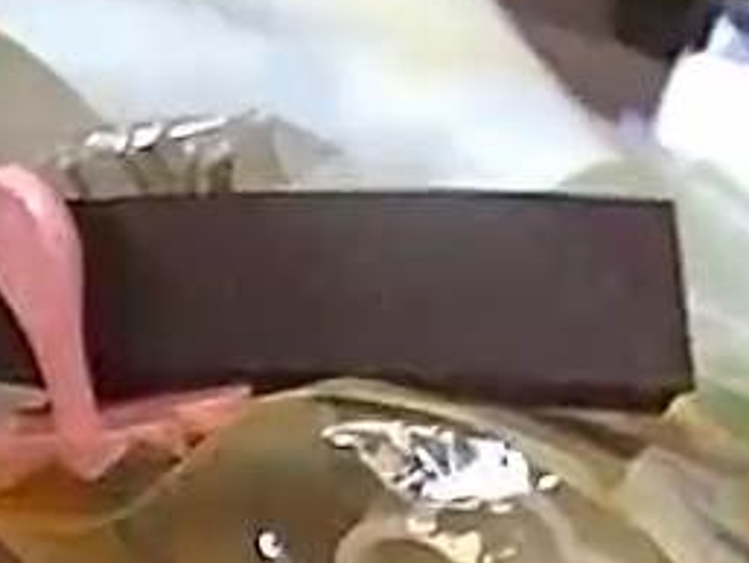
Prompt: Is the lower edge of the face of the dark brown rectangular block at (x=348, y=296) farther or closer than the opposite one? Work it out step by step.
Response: Normal (right, down, forward): x=-0.06, y=-0.28, z=-0.96
Result: closer

